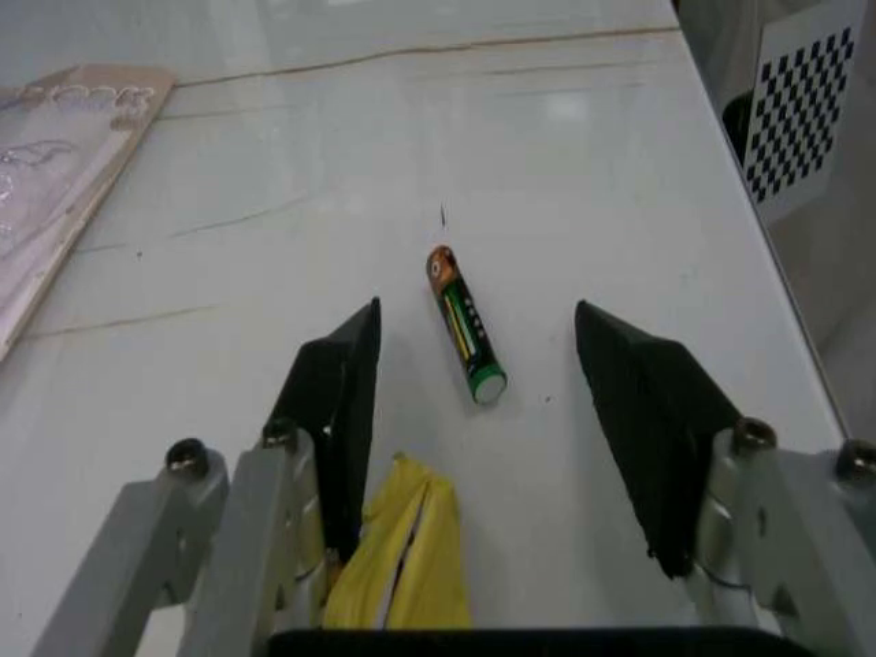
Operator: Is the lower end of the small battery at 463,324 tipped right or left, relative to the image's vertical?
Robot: right
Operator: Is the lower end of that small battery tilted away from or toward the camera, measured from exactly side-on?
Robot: toward
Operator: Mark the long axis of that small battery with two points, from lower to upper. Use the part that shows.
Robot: 493,401 and 434,249
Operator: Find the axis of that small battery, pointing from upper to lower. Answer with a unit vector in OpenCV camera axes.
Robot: x=0.33, y=0.70, z=-0.64
